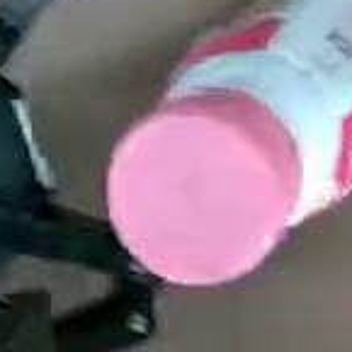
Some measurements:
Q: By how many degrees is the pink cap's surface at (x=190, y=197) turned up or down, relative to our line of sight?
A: Down by 15 deg.
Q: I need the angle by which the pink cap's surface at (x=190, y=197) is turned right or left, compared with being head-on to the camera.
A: Left by 18 deg.
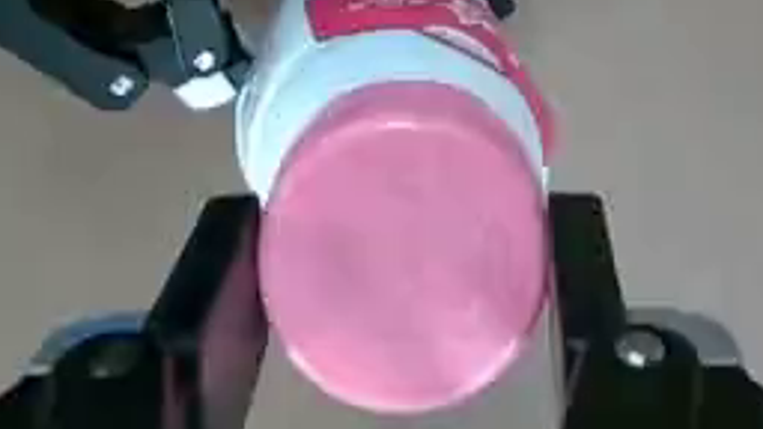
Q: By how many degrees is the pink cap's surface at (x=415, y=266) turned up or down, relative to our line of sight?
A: Down by 14 deg.
